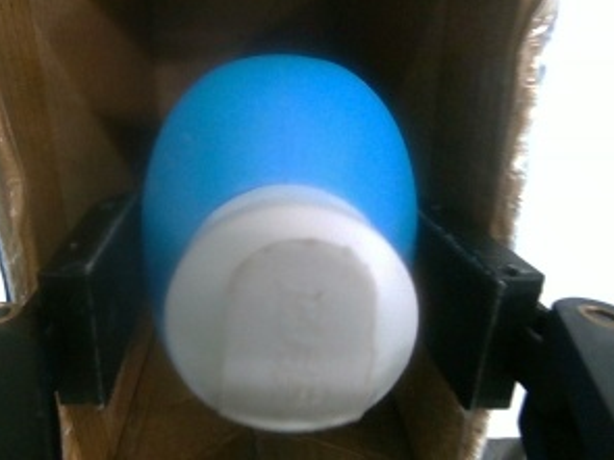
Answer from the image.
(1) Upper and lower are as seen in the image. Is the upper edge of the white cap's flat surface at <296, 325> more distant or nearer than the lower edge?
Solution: Nearer.
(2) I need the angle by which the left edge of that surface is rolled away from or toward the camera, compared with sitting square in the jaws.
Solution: 3° away from the camera.
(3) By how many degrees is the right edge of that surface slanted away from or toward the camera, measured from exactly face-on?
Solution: 6° away from the camera.
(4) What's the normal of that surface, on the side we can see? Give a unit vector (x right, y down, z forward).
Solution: x=0.13, y=0.22, z=-0.97
